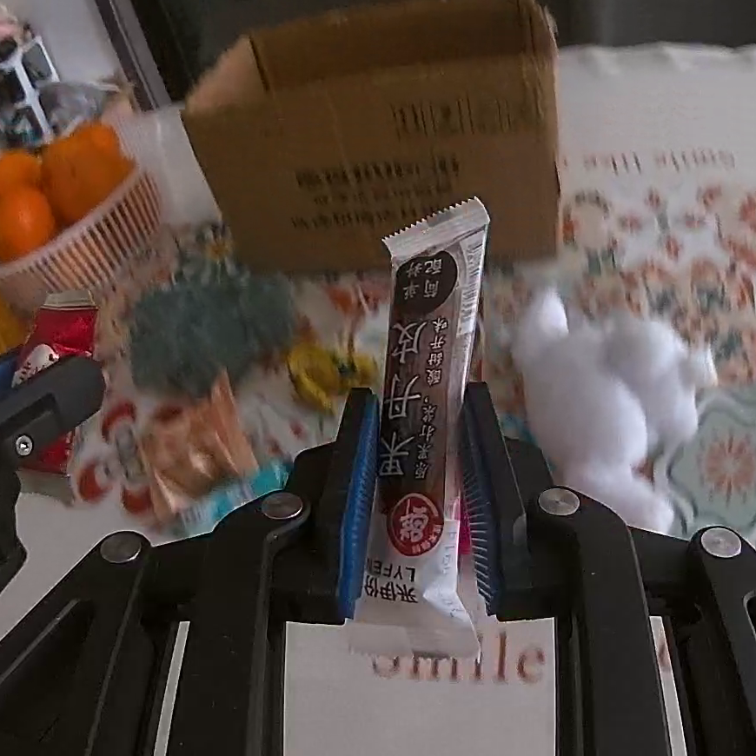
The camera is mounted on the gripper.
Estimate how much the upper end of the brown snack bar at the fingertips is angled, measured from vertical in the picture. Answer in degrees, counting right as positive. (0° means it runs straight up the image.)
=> 6
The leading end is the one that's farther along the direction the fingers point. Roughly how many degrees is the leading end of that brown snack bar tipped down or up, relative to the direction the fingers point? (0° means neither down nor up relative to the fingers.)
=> 50° up
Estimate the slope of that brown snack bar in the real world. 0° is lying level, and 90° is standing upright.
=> 20°
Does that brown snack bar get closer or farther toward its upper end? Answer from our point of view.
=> farther
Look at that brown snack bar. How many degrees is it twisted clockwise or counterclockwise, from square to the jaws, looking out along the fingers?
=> 8° clockwise
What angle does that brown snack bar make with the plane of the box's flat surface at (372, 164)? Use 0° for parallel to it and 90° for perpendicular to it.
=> 70°
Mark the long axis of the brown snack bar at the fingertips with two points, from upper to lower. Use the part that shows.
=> (444, 196) and (397, 654)
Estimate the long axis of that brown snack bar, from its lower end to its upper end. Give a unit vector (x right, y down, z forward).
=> (0.12, -0.97, 0.21)
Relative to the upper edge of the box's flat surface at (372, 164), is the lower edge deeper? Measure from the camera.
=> yes
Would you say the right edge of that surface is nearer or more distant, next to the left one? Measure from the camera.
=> nearer
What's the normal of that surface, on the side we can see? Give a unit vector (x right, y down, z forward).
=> (-0.12, 0.84, -0.53)
